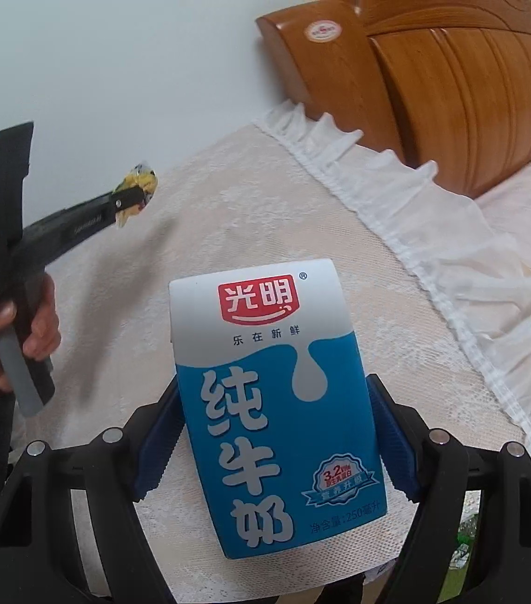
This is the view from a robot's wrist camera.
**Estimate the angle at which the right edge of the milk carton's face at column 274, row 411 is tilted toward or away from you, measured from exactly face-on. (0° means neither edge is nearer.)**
Away from me by 6 degrees.

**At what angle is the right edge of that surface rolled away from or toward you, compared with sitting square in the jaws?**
Away from me by 6 degrees.

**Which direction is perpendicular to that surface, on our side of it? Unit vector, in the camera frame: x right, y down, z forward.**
(0.08, -0.35, -0.93)

